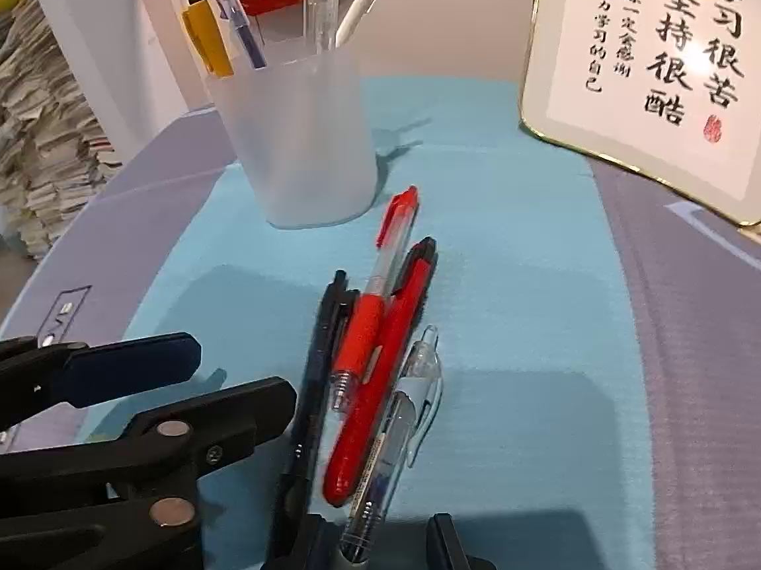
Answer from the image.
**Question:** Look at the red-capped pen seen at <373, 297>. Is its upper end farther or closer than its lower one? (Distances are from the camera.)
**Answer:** Farther.

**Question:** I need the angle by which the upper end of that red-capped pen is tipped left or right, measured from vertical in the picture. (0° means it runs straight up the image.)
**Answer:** Right by 18°.

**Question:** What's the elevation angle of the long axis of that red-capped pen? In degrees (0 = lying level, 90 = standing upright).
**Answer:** 5°.

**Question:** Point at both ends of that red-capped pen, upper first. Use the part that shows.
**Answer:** <411, 185> and <338, 411>

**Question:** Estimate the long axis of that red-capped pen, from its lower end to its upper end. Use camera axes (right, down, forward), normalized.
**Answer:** [0.21, -0.66, 0.72]

